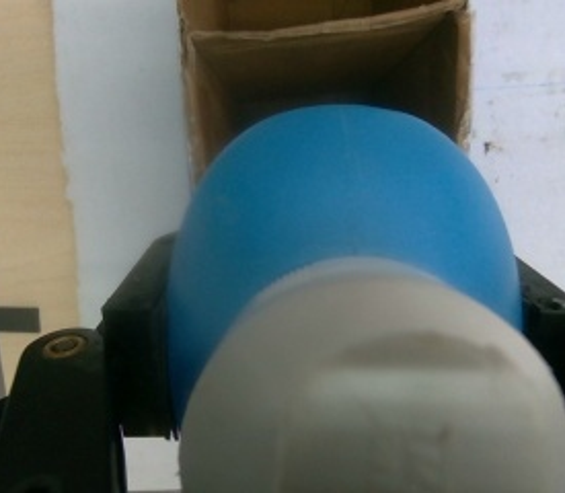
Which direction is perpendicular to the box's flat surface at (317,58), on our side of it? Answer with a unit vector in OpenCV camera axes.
(0.08, 0.98, 0.16)
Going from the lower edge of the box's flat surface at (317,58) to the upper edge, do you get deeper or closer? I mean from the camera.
closer
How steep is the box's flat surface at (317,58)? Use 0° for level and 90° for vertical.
90°
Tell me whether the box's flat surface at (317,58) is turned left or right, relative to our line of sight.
right
